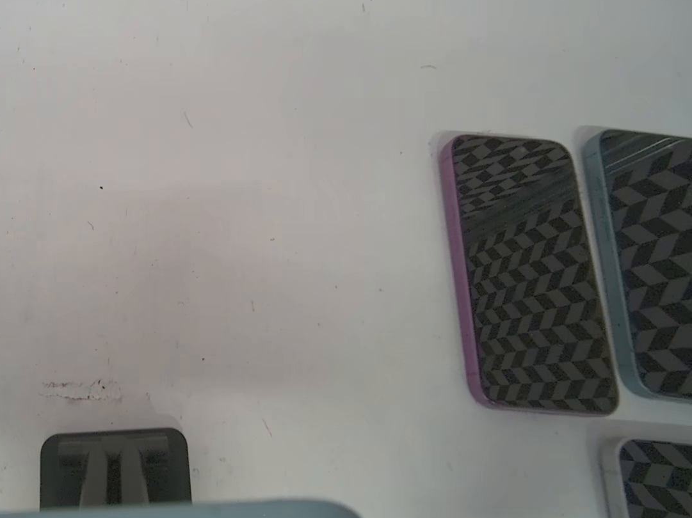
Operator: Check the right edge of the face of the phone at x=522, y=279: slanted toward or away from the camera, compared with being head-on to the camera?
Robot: Away
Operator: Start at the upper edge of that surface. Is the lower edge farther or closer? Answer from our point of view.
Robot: Closer
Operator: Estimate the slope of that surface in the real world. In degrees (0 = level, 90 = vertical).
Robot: 2°
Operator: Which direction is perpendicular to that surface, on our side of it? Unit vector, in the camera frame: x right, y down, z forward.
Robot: (0.46, -0.32, -0.83)
